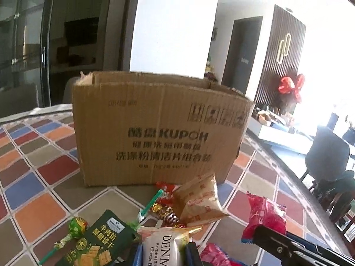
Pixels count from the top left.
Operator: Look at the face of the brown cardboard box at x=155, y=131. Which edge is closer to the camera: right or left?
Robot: Left.
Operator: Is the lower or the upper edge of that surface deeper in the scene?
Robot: Lower.
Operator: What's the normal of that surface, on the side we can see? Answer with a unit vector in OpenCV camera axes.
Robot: x=0.22, y=0.45, z=-0.87
